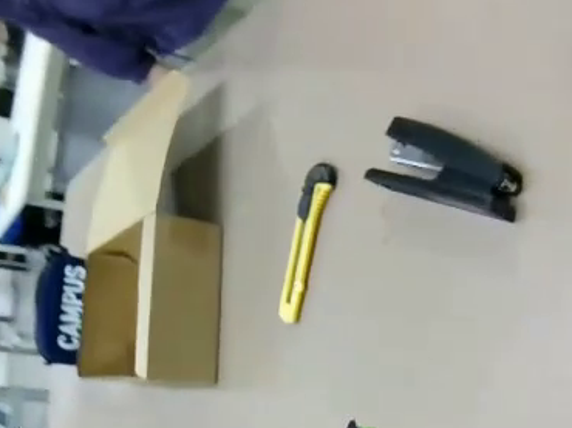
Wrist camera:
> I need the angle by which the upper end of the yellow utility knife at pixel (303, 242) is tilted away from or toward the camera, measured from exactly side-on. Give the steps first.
Ends: upper (320, 162); lower (285, 322)
Axis, lower to upper (right, down, forward): (0.21, -0.98, -0.03)
Result: 4° toward
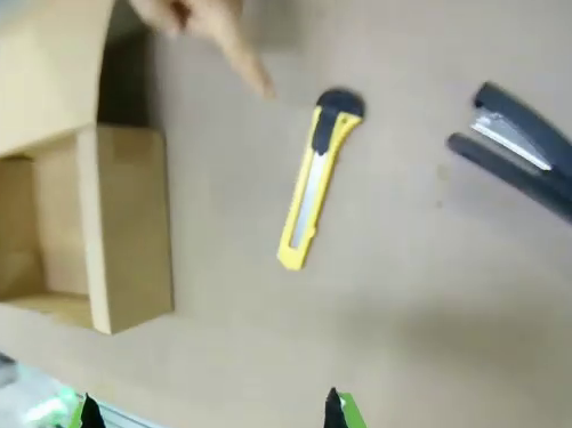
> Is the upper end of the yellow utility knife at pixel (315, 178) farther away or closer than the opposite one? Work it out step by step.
Ends: upper (342, 88); lower (286, 267)
Axis, lower to upper (right, down, forward): (0.29, -0.92, -0.27)
Result: closer
